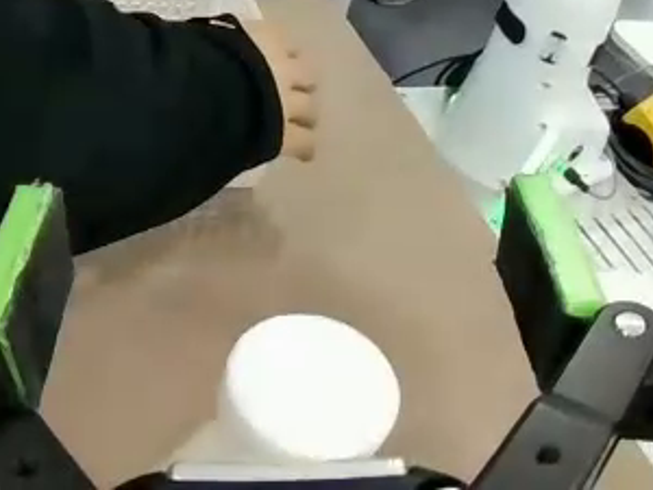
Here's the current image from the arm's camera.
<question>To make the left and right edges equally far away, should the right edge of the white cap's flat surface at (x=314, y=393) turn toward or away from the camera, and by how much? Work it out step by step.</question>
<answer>Normal (right, down, forward): (0.26, -0.68, -0.69)
Result: turn it 18 degrees toward the camera</answer>
